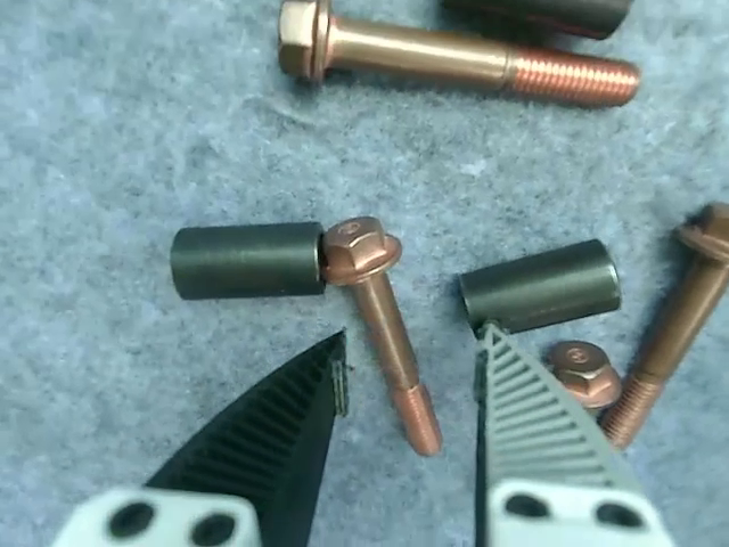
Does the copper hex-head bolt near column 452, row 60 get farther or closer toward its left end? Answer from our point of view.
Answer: closer
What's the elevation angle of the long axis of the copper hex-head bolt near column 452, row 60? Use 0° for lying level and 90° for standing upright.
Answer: 6°
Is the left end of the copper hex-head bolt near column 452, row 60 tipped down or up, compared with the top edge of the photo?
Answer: up
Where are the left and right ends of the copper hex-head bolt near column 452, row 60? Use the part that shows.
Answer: column 278, row 32 and column 637, row 90
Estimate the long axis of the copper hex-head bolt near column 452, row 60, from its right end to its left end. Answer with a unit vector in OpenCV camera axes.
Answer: (-0.98, -0.09, -0.15)
